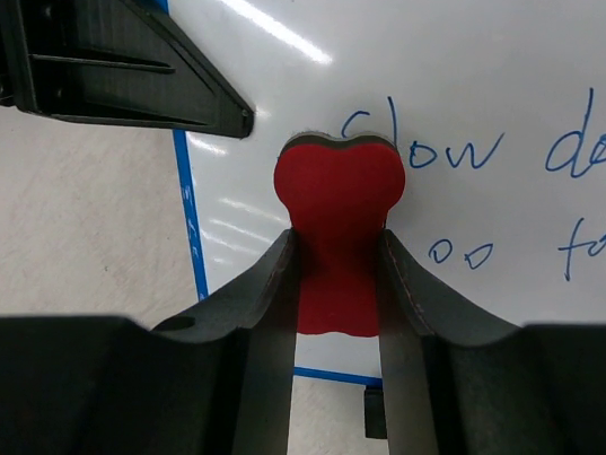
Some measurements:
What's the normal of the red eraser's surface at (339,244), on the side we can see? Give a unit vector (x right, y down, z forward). (-0.06, 0.56, -0.83)
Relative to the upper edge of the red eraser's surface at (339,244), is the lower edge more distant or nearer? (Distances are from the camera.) More distant.
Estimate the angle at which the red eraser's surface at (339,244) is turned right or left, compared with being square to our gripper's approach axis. 1° right.
